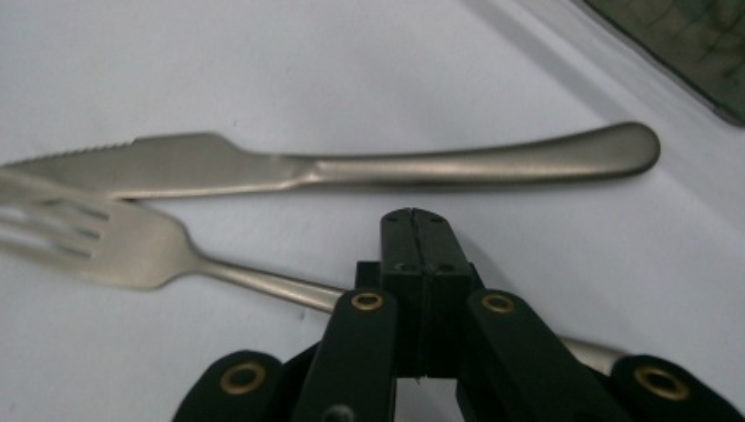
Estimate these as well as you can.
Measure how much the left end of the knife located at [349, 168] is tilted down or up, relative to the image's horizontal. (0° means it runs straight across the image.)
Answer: 1 degree down
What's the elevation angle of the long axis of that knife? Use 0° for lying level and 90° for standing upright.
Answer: 1 degree
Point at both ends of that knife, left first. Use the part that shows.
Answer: [8, 172] and [658, 164]
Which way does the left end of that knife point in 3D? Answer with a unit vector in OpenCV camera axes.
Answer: x=-1.00, y=0.01, z=0.01
